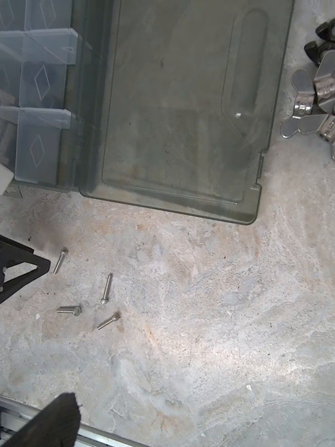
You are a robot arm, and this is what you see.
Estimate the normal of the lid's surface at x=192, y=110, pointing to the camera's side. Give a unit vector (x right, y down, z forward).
[-0.44, -0.02, -0.90]
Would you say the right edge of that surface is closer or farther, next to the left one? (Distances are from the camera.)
Closer
